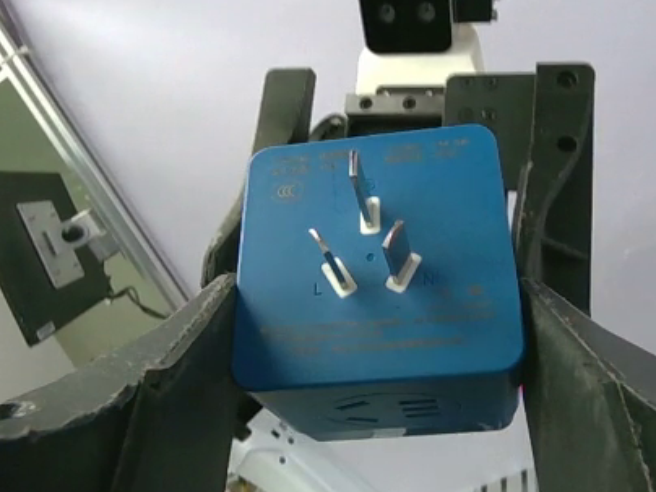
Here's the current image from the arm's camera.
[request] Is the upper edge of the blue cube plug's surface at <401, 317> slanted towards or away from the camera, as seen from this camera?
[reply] Away from the camera
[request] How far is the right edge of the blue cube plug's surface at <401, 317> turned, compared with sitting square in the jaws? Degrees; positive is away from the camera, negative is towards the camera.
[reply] -7
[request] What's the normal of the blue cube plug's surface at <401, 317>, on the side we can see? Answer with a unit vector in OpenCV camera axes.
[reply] x=-0.21, y=-0.45, z=-0.87
